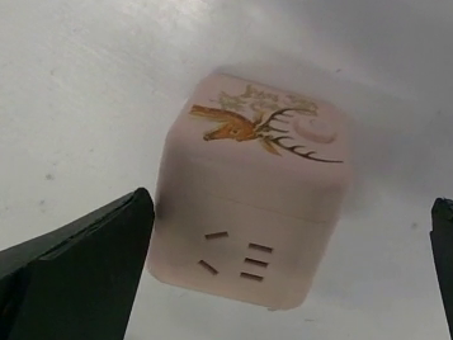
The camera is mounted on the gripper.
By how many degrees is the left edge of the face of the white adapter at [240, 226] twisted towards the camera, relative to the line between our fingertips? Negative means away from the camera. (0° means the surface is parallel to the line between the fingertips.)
0
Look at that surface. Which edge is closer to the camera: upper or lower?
upper
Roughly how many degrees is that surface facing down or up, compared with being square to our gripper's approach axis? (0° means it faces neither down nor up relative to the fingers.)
22° up
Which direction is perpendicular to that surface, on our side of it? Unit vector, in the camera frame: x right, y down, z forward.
x=-0.16, y=0.51, z=-0.84
